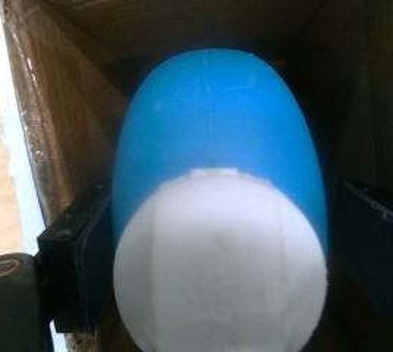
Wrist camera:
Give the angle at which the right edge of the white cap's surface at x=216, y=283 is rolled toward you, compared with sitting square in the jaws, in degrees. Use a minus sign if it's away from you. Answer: 2
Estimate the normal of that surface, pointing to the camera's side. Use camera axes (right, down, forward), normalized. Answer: (-0.04, 0.05, -1.00)
